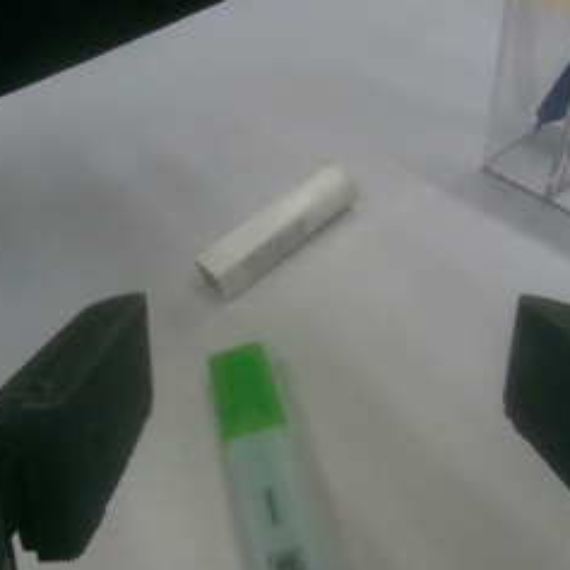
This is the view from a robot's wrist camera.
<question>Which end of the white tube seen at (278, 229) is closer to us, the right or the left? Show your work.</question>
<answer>Ends: left (206, 281); right (352, 176)
Axis, right to left (right, down, forward): [-0.74, 0.58, -0.33]
Result: left</answer>
